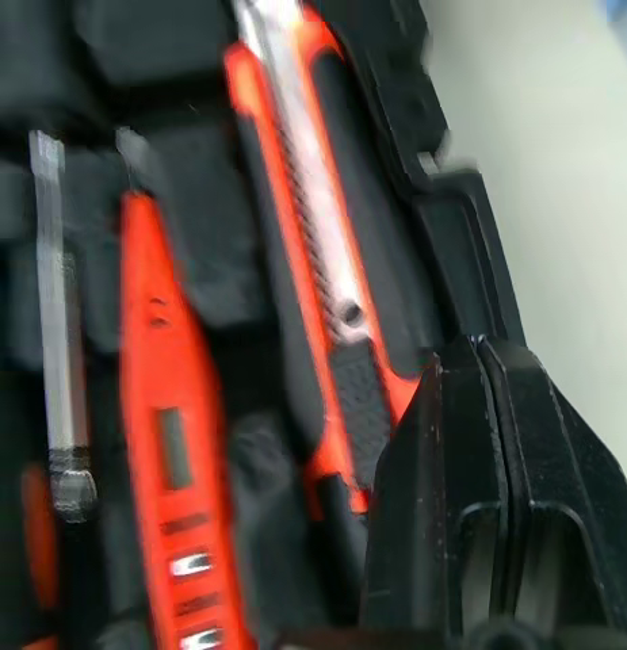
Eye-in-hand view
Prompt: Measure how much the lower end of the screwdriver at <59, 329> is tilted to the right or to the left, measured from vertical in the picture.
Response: Right by 5°

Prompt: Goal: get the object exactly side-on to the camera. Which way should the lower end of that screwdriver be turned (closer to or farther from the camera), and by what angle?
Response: Turn it farther from the camera by 19°

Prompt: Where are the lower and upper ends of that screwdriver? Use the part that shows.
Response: <76, 522> and <44, 132>

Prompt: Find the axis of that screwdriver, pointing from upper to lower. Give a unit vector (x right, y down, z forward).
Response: [0.17, 0.95, -0.25]

